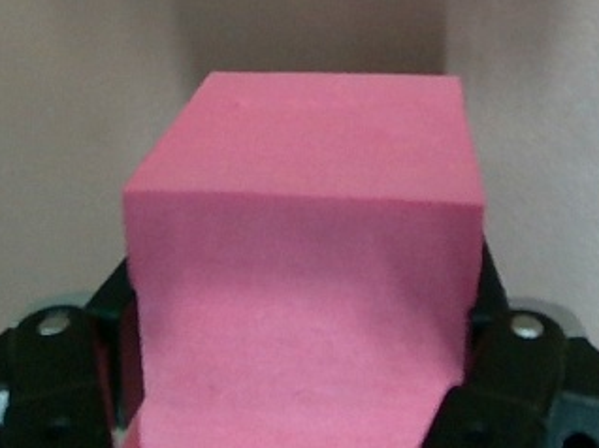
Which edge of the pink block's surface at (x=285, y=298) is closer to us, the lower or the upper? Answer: Upper.
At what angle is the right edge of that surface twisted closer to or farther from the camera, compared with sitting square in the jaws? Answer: 4° closer.
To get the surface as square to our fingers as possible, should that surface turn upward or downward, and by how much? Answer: Turn it 6° up.
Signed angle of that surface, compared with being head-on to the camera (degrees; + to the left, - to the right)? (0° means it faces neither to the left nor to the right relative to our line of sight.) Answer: 11
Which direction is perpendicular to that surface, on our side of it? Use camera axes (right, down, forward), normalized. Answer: (-0.14, 0.46, -0.88)
